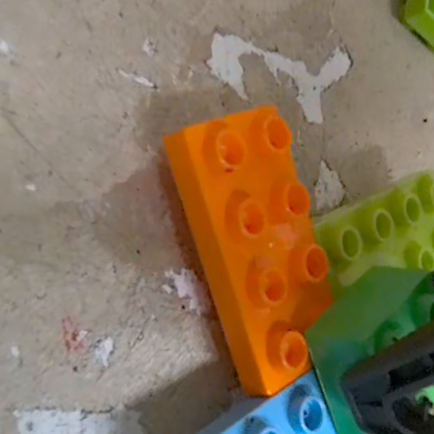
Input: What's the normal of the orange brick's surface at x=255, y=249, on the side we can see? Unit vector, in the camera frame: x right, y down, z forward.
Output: x=0.49, y=-0.21, z=-0.85
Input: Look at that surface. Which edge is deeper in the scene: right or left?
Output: The right edge.
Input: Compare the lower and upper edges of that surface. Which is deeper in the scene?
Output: The upper edge.
